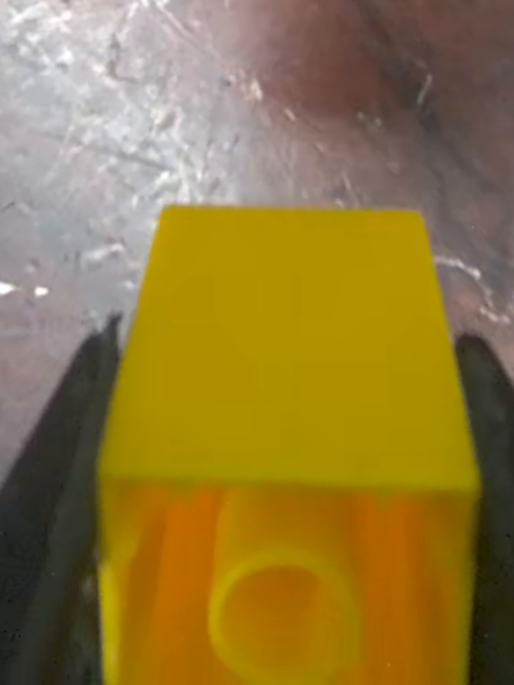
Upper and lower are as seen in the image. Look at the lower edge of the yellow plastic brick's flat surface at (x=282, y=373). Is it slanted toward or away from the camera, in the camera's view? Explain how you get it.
Normal (right, down, forward): x=0.03, y=-0.79, z=-0.61
Result: toward

